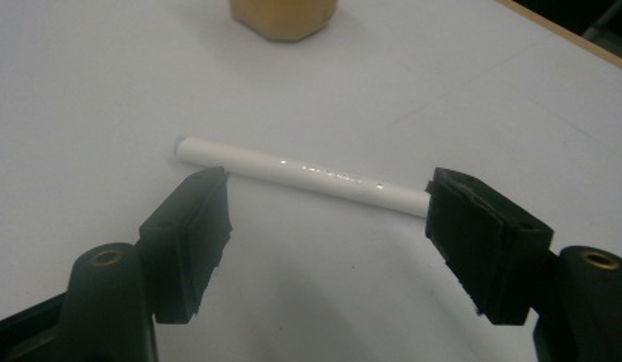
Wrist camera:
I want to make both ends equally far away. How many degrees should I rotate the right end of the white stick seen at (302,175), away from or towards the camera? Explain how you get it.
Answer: Ends: right (428,205); left (176,146)
Axis, left to right (right, down, forward): [0.97, 0.23, 0.07]
Result: turn it 3 deg towards the camera
